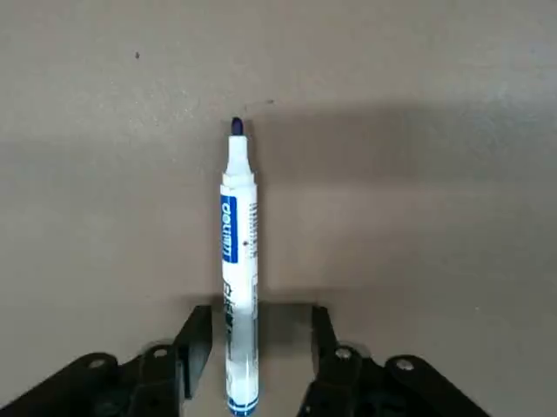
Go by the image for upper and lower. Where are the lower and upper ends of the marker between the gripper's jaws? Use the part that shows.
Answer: <243, 416> and <236, 117>
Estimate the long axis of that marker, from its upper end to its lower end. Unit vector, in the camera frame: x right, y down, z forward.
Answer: [0.00, 0.98, 0.19]
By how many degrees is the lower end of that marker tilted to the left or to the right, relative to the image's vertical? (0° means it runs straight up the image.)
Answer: 1° right
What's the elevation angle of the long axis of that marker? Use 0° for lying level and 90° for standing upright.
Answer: 2°
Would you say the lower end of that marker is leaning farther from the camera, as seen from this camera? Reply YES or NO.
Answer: YES
